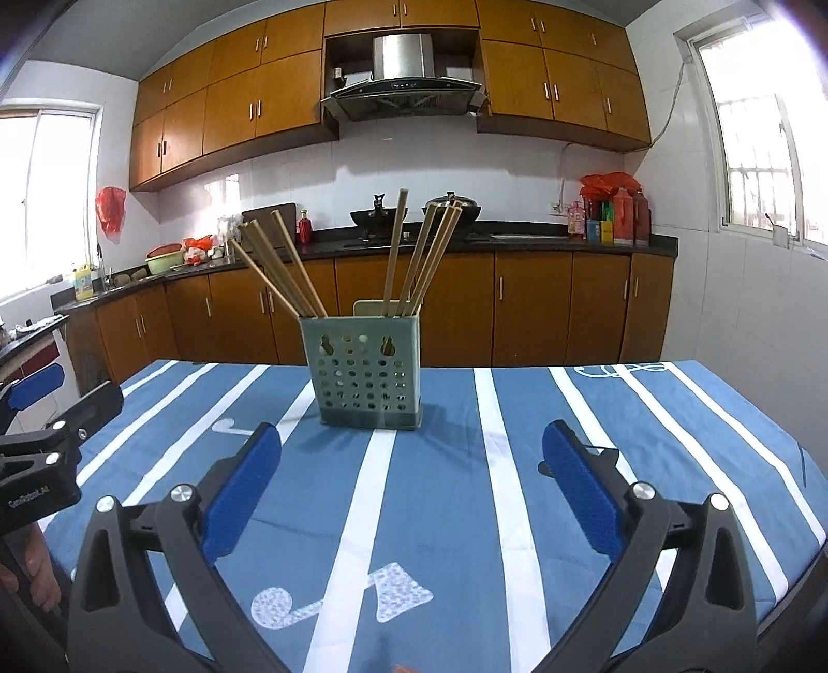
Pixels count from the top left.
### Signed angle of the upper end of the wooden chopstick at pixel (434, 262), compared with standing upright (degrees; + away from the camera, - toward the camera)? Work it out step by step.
Ends: upper (459, 207); lower (409, 317)
Axis, lower to upper (right, down, forward): (0.35, -0.72, -0.60)
Up: (-0.03, -0.94, -0.34)
Result: -18

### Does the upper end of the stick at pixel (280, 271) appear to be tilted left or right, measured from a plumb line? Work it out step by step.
Ends: upper (249, 222); lower (313, 320)
Axis, lower to upper (right, down, forward): (-0.36, -0.71, -0.61)
Up: (-0.03, -0.94, -0.34)
Result: Left

